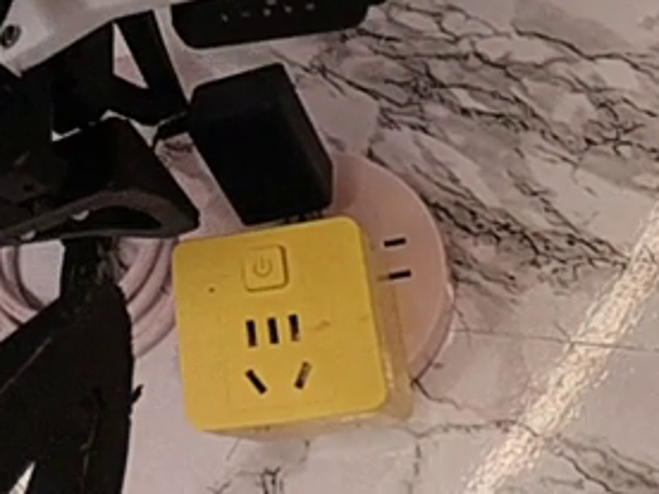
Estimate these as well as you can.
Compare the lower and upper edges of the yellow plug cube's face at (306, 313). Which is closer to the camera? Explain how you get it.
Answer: Normal (right, down, forward): [-0.19, -0.26, -0.95]
Result: the lower edge
